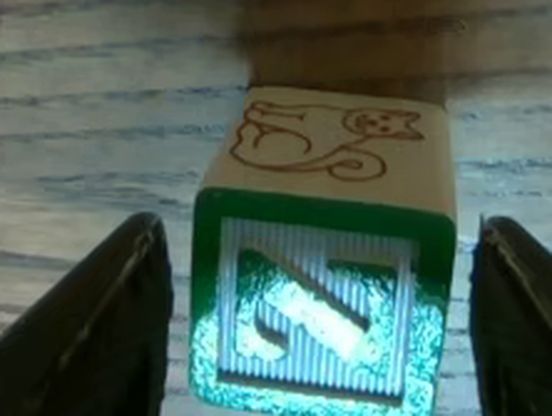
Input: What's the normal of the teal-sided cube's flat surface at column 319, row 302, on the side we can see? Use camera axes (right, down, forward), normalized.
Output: x=-0.14, y=0.41, z=-0.90
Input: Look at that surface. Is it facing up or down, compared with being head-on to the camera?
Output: Down.
